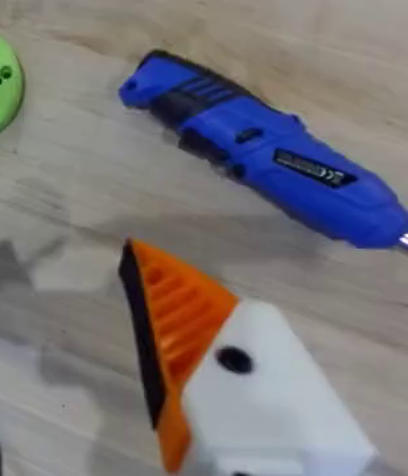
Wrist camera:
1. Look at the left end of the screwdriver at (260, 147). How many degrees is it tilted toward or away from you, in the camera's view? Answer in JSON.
{"direction": "toward", "degrees": 1}
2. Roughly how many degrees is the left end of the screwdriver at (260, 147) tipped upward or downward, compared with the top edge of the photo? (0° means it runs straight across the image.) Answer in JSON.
{"direction": "up", "degrees": 34}
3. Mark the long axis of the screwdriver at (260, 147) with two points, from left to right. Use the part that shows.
(137, 64) and (407, 247)
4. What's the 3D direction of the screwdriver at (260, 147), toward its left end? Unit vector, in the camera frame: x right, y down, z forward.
[-0.77, -0.64, -0.04]
